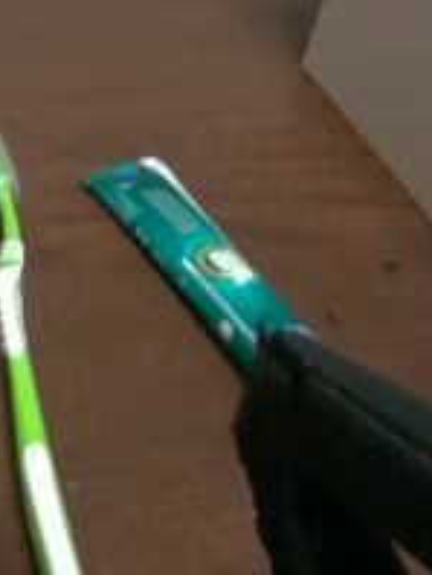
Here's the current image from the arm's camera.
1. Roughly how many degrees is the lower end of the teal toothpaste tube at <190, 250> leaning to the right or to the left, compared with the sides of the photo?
39 deg to the right
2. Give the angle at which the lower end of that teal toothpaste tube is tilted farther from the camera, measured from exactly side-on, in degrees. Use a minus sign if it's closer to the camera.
-39
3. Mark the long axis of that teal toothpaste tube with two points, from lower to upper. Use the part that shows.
<273, 354> and <115, 156>
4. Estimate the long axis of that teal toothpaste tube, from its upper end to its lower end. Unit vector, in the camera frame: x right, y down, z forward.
x=0.47, y=0.65, z=-0.60
